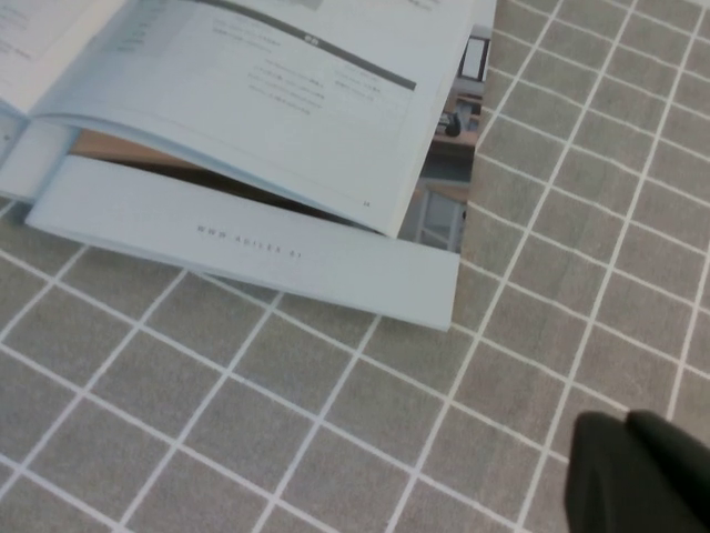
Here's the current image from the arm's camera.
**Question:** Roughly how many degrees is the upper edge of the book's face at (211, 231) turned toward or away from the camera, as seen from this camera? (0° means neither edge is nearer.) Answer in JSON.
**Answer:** {"direction": "away", "degrees": 29}

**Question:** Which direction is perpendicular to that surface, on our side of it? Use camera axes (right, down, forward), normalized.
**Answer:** (0.14, -0.44, -0.89)

